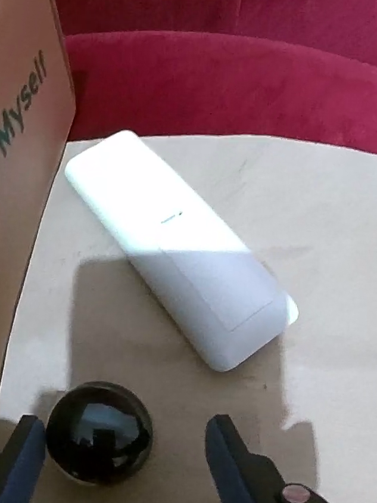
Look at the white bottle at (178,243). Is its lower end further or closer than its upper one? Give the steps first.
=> Ends: lower (260,349); upper (89,142)
Axis, upper to lower (right, down, forward): (0.58, 0.71, -0.39)
Result: closer
